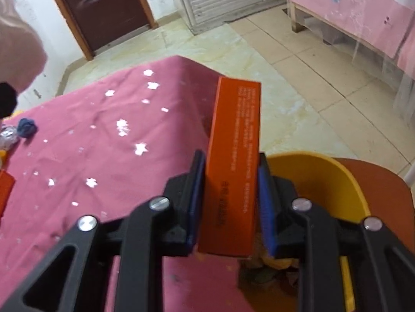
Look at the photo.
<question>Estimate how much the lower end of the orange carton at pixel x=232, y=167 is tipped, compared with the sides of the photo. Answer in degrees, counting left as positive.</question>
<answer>4</answer>
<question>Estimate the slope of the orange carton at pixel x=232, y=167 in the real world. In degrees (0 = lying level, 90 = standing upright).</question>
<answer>12°</answer>
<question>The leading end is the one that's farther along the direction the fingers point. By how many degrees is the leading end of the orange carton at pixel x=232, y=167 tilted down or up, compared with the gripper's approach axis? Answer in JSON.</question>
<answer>{"direction": "up", "degrees": 43}</answer>
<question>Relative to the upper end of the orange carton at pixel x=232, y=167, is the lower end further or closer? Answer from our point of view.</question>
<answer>closer</answer>
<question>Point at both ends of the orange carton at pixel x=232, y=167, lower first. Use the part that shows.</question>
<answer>x=226, y=255 and x=238, y=78</answer>
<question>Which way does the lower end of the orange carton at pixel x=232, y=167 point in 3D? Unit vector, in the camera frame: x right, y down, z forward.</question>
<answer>[-0.11, 0.94, -0.33]</answer>
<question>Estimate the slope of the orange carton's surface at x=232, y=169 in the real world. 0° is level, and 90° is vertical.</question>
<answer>25°</answer>
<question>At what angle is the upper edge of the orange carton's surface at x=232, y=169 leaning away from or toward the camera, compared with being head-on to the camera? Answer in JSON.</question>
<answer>{"direction": "away", "degrees": 16}</answer>
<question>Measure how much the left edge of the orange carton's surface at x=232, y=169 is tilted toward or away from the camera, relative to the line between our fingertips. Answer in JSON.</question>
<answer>{"direction": "toward", "degrees": 7}</answer>
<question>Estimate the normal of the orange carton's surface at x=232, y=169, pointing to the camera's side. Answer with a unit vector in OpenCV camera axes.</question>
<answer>[0.04, -0.32, -0.95]</answer>
